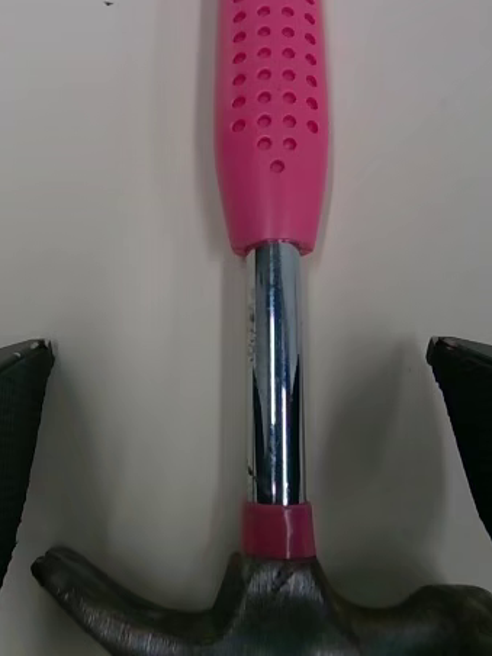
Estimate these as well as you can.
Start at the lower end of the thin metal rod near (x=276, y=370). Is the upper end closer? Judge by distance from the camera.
No
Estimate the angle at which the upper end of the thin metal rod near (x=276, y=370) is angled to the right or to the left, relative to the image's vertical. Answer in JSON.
{"direction": "none", "degrees": 0}
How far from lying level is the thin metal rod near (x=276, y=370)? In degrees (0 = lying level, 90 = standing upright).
3°
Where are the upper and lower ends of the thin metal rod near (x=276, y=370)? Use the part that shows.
(x=275, y=242) and (x=277, y=504)
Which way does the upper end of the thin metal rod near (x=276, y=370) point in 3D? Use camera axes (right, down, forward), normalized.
[0.01, -0.96, 0.29]
